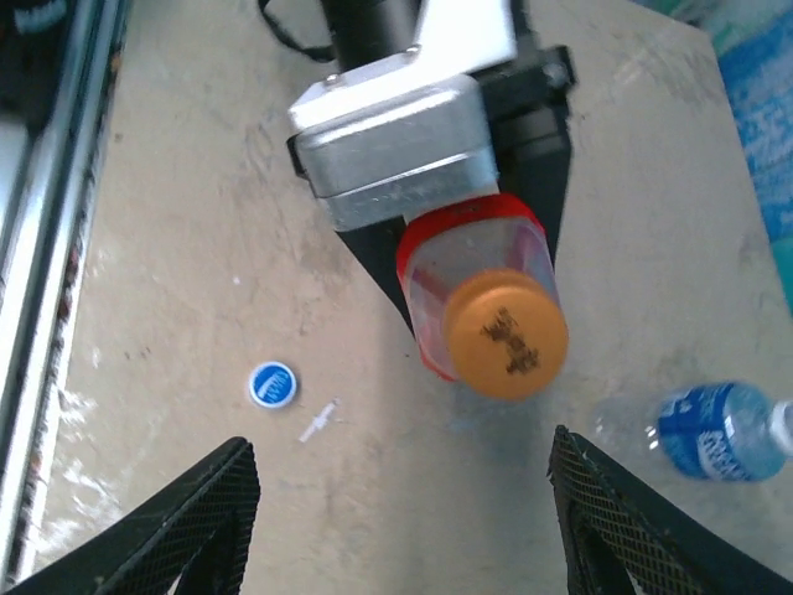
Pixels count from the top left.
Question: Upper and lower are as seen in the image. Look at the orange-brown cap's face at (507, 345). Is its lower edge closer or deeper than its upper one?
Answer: deeper

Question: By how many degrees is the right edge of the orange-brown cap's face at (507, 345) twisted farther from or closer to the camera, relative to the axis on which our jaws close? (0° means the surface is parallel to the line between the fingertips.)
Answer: 1 degree closer

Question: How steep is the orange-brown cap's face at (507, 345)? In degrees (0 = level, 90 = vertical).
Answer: 35 degrees

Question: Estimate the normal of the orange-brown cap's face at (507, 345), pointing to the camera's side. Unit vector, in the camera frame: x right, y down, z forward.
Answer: (-0.04, 0.15, -0.99)

